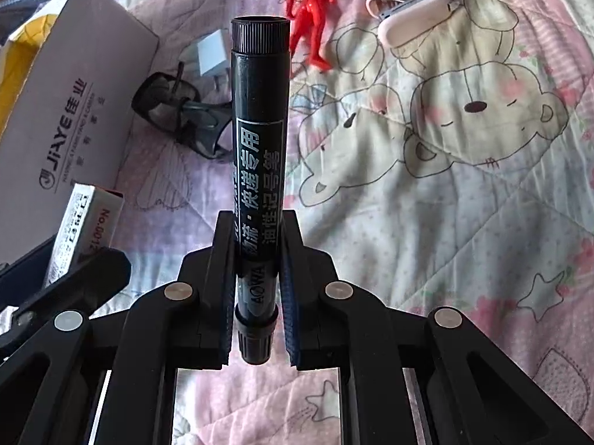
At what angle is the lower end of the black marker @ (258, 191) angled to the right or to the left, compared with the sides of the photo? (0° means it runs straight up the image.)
0°

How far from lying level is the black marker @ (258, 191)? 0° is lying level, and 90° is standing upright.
42°

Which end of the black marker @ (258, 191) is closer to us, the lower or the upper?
the upper end

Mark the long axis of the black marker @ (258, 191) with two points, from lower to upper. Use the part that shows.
(258, 364) and (257, 16)

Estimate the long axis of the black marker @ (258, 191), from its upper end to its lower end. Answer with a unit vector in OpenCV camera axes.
[-0.05, 0.80, 0.60]

